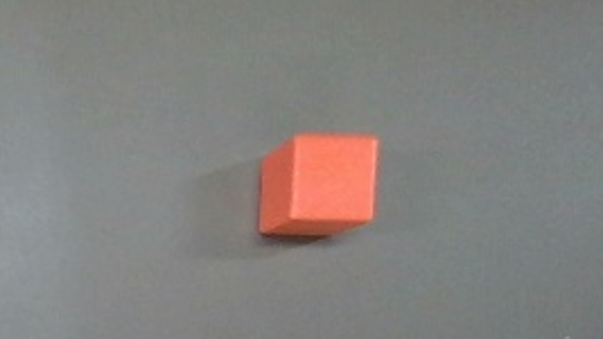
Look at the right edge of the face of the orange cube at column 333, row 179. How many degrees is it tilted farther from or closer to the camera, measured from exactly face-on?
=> Farther by 25 degrees.
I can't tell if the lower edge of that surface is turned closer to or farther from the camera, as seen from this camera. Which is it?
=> Closer.
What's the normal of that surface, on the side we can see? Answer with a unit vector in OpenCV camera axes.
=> x=0.38, y=-0.20, z=-0.90
